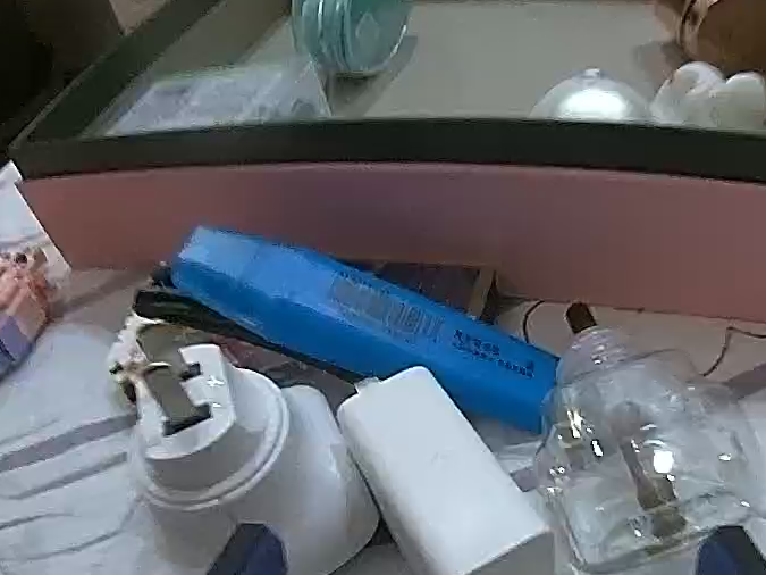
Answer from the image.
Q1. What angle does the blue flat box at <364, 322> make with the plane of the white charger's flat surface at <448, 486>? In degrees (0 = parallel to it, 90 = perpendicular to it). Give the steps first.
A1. Ends: right <555, 390>; left <174, 253>
Axis, left to right (right, down, forward): x=0.94, y=0.34, z=-0.06
Other normal: x=-0.26, y=-0.71, z=-0.66
Result: 26 degrees

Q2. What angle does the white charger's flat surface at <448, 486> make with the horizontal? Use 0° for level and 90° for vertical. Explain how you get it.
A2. Normal (right, down, forward): x=-0.26, y=-0.71, z=-0.66
Up: x=-0.23, y=-0.69, z=-0.68
Result: 2 degrees

